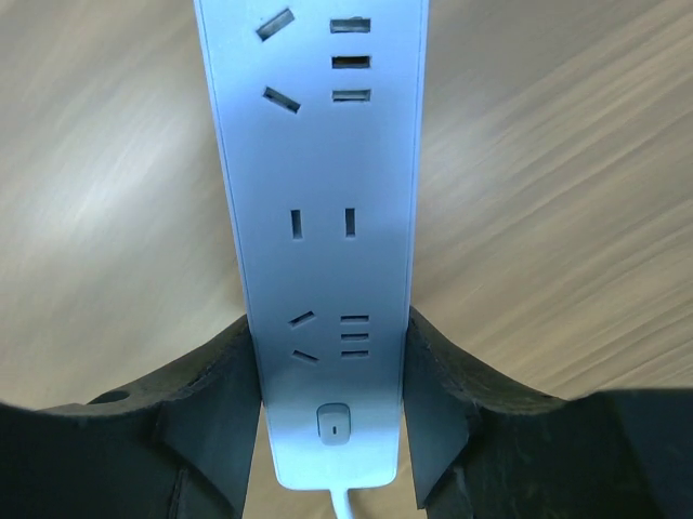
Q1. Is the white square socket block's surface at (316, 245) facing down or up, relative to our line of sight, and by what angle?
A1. down by 28 degrees

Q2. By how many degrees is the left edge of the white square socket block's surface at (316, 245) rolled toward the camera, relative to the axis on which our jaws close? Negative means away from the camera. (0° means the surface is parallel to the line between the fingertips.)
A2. 1

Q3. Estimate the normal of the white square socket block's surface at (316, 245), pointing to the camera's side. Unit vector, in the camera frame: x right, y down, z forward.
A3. [0.02, 0.50, -0.87]

